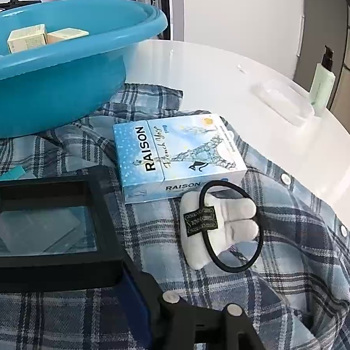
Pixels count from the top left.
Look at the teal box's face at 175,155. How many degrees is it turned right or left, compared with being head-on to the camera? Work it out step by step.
Normal (right, down, forward): x=0.14, y=-0.59, z=-0.80
Result: right by 10°
